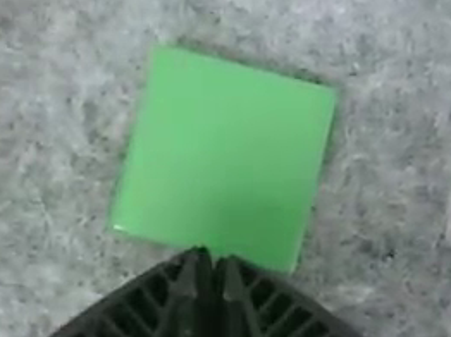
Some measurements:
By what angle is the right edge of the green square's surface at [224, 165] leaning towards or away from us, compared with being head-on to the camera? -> 6° away from us
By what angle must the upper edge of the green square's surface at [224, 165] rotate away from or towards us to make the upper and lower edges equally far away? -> turn it 2° towards us
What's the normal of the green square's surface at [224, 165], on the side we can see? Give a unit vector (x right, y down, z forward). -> (0.11, -0.02, -0.99)
